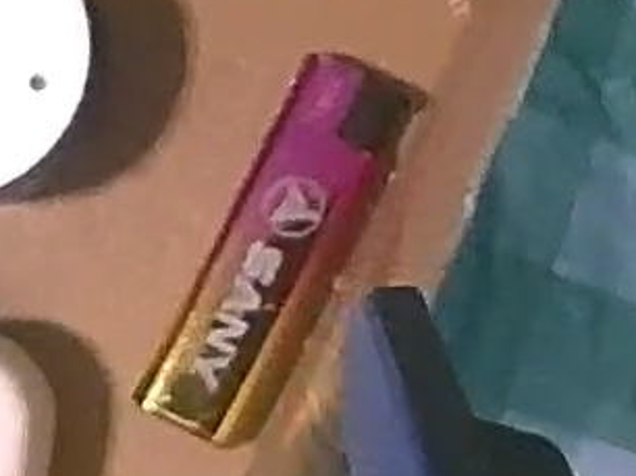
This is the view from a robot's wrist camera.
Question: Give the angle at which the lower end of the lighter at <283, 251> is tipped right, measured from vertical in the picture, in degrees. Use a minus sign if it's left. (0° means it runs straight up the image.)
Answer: -24

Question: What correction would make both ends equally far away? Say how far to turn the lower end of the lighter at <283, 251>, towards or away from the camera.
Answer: Turn it towards the camera by 2 degrees

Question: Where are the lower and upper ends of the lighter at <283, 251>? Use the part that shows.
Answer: <197, 438> and <366, 63>

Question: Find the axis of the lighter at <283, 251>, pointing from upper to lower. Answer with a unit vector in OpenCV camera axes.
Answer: x=-0.40, y=0.91, z=0.01

